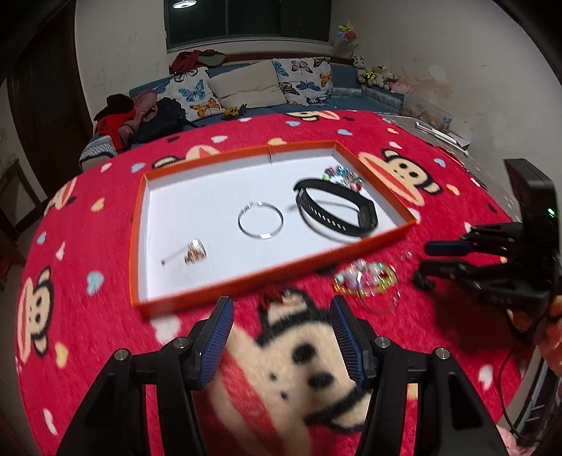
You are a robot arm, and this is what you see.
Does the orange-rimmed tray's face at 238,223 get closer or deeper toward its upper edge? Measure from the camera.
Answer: deeper
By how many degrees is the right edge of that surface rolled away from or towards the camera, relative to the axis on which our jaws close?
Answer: away by 3 deg
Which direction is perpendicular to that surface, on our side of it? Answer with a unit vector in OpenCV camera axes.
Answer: x=0.06, y=-0.65, z=-0.76
